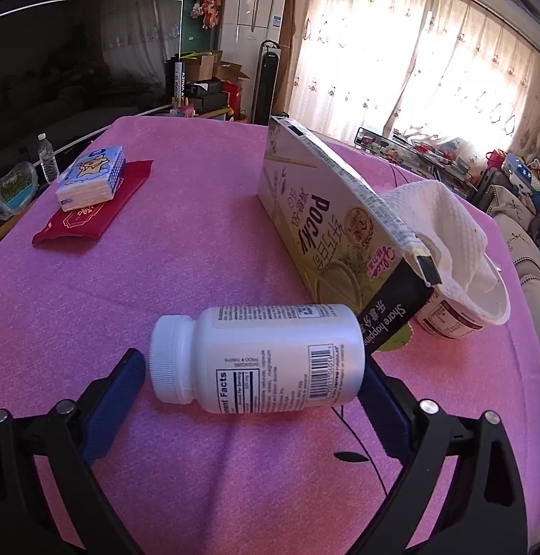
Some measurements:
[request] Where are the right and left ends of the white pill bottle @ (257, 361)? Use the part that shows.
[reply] (364, 354) and (149, 358)
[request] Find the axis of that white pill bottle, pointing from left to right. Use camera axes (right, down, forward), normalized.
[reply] (1.00, -0.02, 0.06)
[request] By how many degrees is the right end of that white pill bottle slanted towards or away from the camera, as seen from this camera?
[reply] 0°
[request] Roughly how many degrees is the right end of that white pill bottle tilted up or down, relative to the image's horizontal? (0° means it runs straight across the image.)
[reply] up by 1°
